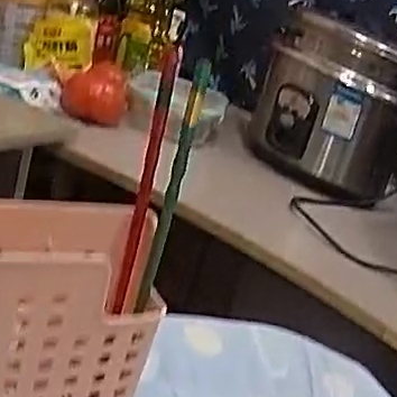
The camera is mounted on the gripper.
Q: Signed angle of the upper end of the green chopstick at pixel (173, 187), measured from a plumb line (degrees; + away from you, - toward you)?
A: 17
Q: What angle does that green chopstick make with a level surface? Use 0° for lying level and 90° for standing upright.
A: 73 deg
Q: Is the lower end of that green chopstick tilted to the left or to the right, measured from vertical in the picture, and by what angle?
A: left by 15 deg
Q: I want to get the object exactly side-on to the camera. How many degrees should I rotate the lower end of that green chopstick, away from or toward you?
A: turn it toward me by 3 deg
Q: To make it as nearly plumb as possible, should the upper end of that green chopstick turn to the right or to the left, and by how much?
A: turn it right by 1 deg
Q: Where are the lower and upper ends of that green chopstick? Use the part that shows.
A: (137, 315) and (204, 60)
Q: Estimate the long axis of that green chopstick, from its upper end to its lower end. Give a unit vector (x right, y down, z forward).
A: [-0.29, 0.96, 0.05]
